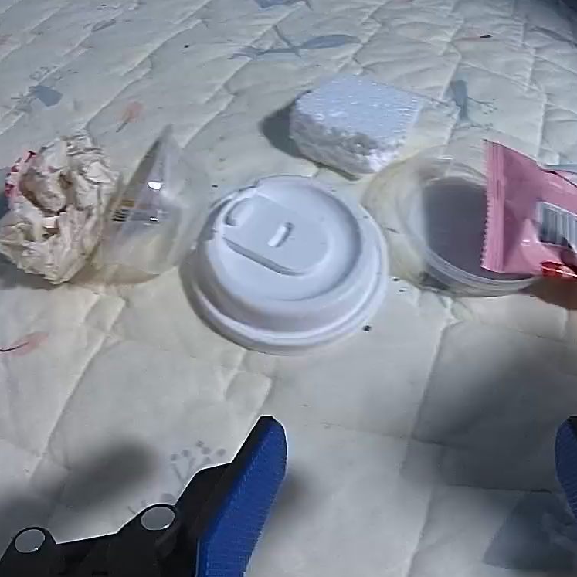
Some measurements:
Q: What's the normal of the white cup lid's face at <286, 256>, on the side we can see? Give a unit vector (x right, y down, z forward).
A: [0.05, -0.48, -0.88]
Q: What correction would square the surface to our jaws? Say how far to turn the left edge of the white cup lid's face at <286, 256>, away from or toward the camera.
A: Turn it 16 degrees away from the camera
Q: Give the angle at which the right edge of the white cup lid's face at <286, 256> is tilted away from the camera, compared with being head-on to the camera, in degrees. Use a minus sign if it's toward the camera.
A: 3
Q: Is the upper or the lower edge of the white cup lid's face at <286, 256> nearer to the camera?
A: Lower
